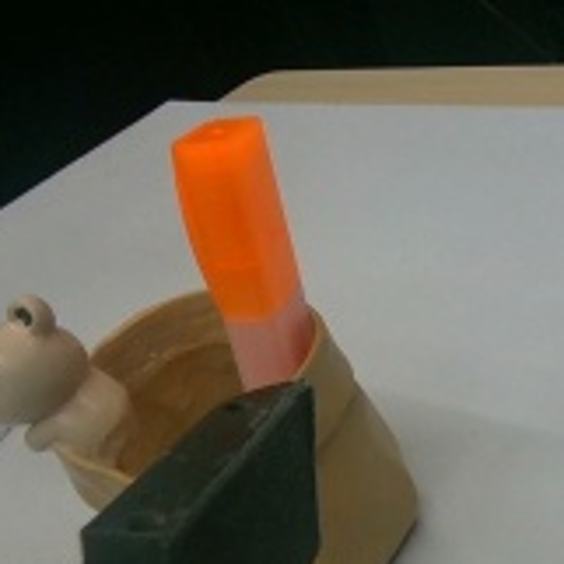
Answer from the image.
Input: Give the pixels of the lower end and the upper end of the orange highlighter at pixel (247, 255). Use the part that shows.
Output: (287, 379) and (204, 122)
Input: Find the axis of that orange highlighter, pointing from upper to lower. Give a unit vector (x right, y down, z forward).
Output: [0.26, 0.91, 0.31]
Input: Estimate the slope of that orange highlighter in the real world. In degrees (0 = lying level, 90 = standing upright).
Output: 75°
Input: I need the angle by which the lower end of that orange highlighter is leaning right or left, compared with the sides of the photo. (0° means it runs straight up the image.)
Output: right by 18°
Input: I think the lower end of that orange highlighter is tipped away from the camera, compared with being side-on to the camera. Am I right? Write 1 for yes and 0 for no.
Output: 1
